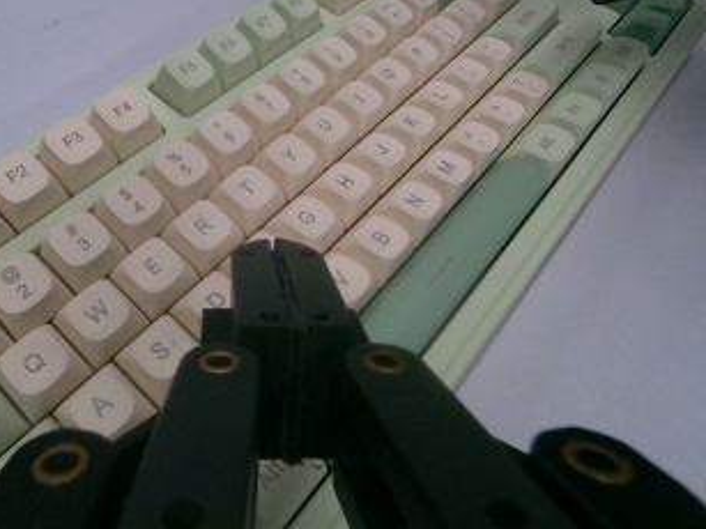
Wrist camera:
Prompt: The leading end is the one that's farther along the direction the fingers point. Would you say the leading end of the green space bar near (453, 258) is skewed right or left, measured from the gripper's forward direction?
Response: Right

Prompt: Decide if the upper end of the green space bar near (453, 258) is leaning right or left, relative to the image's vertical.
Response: Right

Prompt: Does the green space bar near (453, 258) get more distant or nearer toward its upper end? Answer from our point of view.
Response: More distant

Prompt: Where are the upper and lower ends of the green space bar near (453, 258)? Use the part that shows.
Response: (531, 160) and (382, 346)

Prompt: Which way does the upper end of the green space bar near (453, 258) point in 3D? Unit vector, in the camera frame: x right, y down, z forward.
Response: x=0.56, y=-0.61, z=0.56

